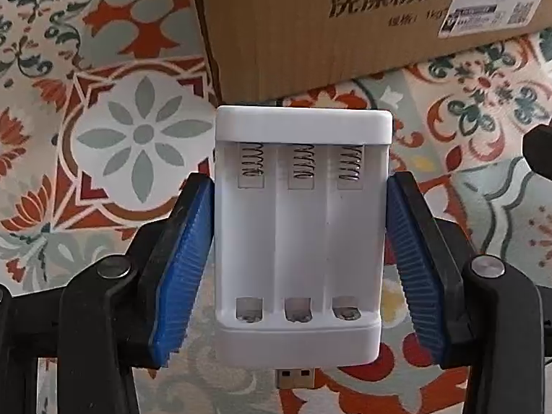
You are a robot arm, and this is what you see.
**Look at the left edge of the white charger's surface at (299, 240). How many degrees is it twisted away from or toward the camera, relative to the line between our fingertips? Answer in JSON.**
{"direction": "toward", "degrees": 1}

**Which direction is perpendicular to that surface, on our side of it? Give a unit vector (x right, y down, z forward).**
(-0.02, 0.00, -1.00)

